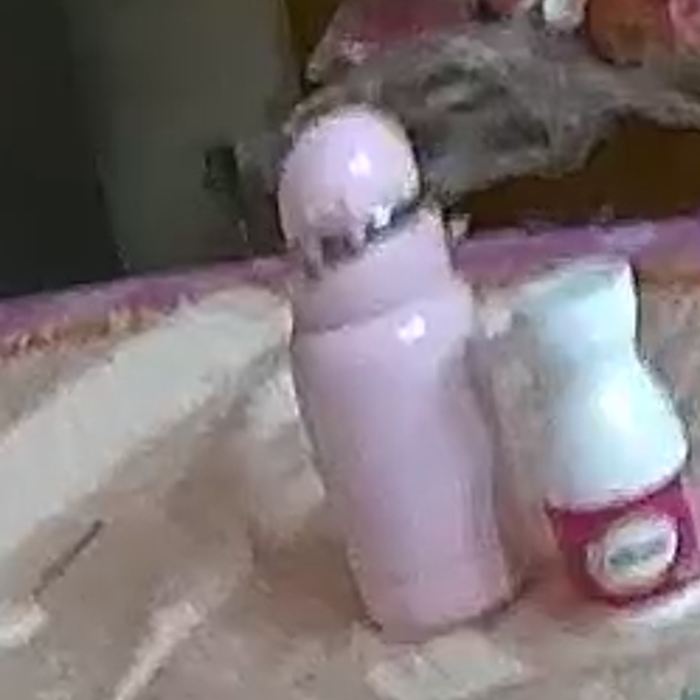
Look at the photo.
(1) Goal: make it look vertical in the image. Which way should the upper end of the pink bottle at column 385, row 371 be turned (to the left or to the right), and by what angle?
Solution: turn it 11 deg right
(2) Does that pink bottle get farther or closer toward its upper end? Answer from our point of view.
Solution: closer
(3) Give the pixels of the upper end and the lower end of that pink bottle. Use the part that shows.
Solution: column 344, row 109 and column 441, row 630
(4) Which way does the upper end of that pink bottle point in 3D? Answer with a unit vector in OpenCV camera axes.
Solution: (-0.21, -0.96, -0.20)
